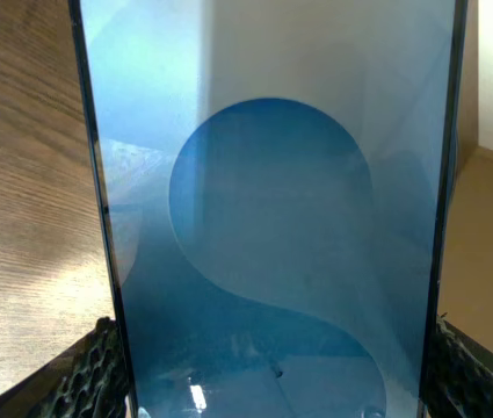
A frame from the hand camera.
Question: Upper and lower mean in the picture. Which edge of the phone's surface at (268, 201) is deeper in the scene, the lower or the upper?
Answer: Lower

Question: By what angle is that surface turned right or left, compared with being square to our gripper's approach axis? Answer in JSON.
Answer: {"direction": "right", "degrees": 3}

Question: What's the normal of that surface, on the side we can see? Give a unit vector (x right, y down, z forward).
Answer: x=-0.04, y=0.19, z=-0.98

